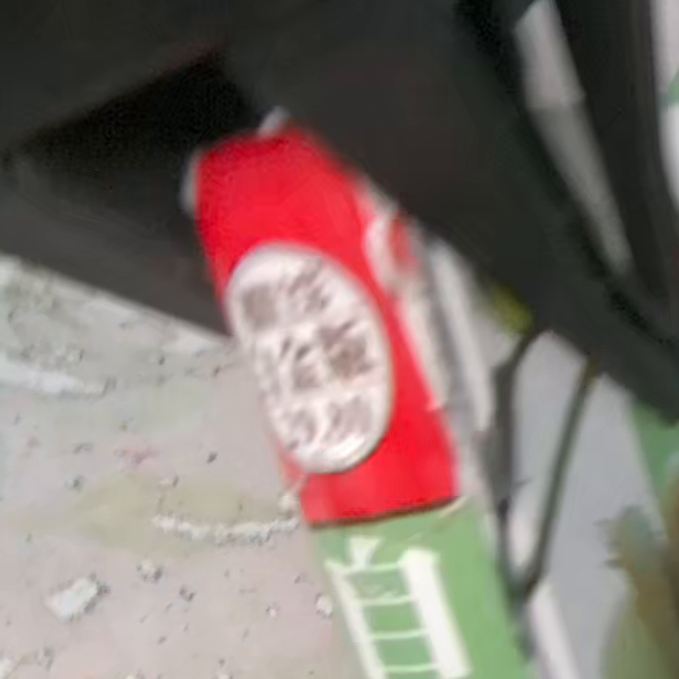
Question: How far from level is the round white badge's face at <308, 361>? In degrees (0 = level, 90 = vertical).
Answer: 60 degrees

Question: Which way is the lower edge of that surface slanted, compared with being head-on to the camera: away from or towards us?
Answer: away

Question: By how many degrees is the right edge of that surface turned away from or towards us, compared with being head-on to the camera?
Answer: towards by 34 degrees

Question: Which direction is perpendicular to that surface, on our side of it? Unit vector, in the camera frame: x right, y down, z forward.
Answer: x=-0.50, y=0.32, z=-0.80

